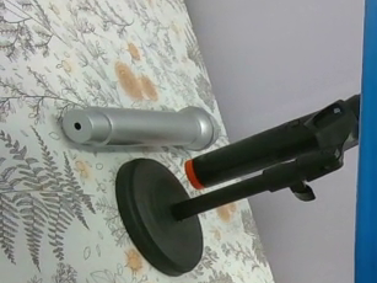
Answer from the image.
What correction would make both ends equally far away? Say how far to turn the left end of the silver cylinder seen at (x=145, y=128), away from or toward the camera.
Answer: Turn it away from the camera by 60 deg
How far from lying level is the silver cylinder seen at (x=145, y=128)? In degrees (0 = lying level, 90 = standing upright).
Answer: 5 deg
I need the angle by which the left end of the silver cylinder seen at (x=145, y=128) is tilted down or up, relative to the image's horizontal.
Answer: Up by 1 deg
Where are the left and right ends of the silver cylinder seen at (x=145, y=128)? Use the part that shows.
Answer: (x=62, y=126) and (x=219, y=129)
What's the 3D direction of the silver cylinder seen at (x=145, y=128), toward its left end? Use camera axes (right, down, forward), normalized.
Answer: x=-0.46, y=0.04, z=-0.89
